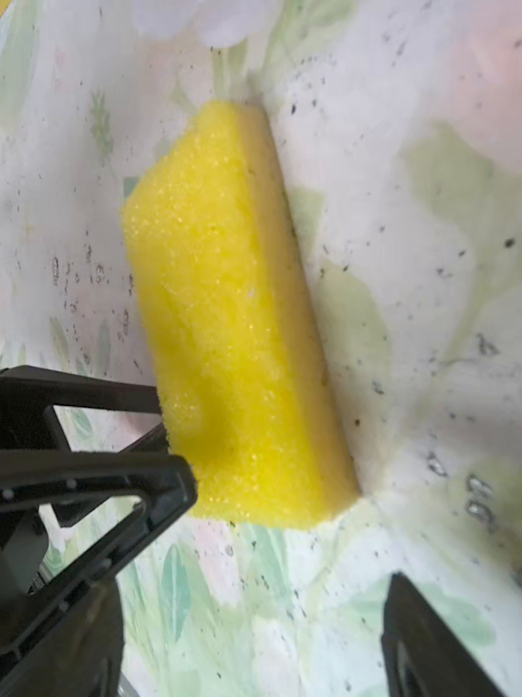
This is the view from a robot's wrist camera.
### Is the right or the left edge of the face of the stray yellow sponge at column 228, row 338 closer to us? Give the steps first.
Normal (right, down, forward): [-0.70, 0.12, -0.71]
Result: Right

